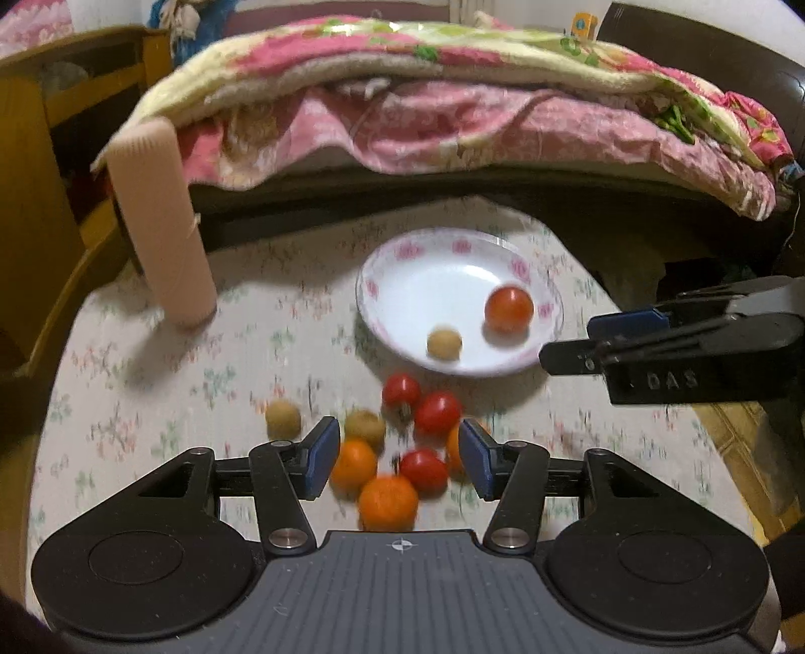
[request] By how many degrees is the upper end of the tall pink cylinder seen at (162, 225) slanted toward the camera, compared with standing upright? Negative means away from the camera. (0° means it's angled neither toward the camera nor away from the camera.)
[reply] 2
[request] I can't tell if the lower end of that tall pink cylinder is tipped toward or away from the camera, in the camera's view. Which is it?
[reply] Away
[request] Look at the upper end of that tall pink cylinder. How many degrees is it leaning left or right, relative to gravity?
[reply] 0 degrees
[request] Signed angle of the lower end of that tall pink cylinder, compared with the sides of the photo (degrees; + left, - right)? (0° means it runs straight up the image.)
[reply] -17
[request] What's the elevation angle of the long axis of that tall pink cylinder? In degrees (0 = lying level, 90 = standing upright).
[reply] 88 degrees
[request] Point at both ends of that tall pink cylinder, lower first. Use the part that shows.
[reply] (198, 324) and (136, 125)
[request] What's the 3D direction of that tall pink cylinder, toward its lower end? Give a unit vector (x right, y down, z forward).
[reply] x=-0.08, y=0.68, z=0.73
